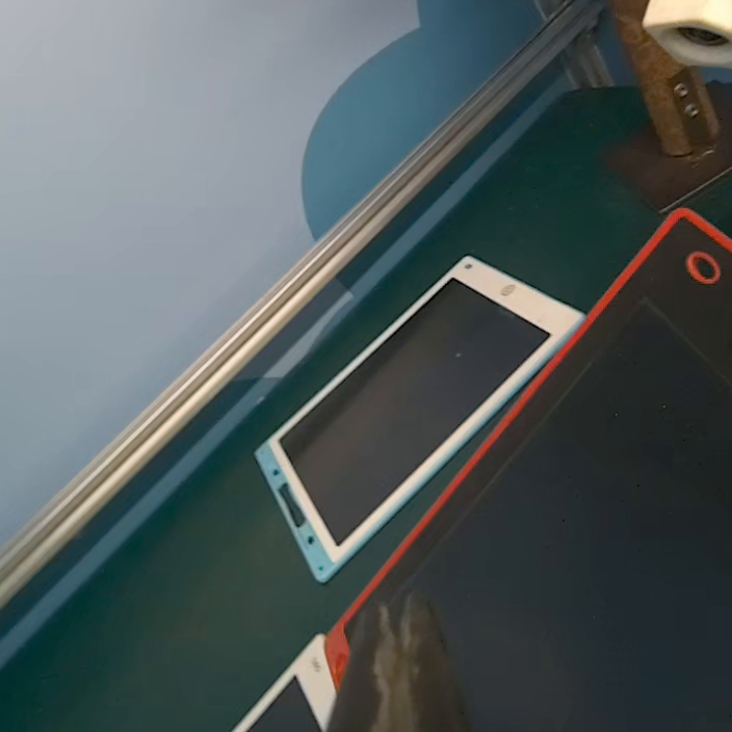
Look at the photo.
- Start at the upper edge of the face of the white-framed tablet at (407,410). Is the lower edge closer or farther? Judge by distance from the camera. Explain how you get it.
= Normal (right, down, forward): [-0.53, -0.63, -0.56]
Result: Closer
